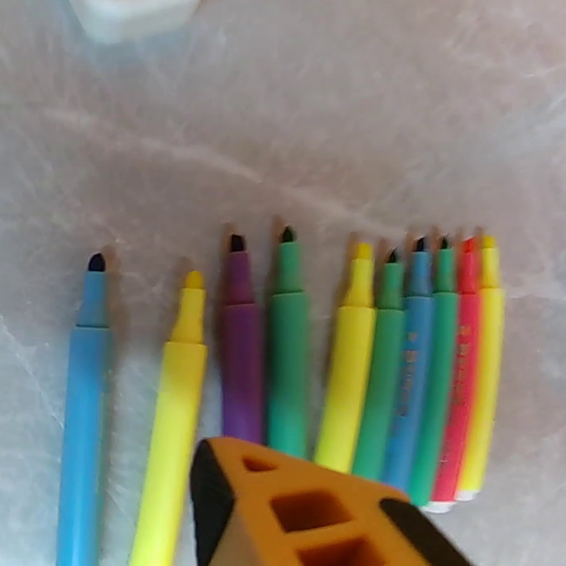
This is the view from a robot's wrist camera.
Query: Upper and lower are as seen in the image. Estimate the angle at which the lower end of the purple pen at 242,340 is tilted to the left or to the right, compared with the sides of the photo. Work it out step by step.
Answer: Ends: lower 244,445; upper 234,234
Result: To the right by 3°
